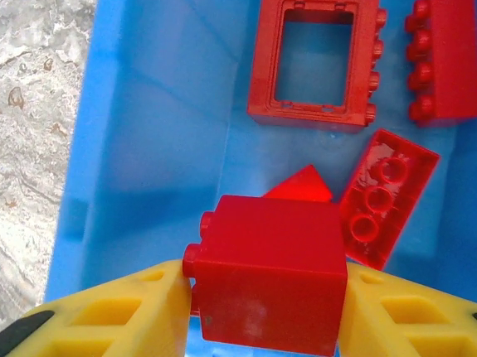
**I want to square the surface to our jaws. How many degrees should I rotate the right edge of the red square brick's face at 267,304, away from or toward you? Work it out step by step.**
Normal (right, down, forward): [-0.19, 0.47, -0.86]
Line between the fingertips: [1.00, 0.00, -0.07]
Result: turn it away from me by 7°

